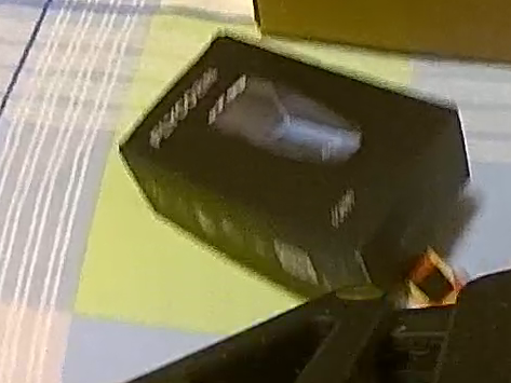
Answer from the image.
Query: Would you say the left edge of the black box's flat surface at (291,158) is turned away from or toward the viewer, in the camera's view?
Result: Away.
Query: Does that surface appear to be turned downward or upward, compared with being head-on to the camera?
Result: Up.
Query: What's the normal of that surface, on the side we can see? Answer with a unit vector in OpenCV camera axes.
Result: [-0.29, -0.60, -0.75]
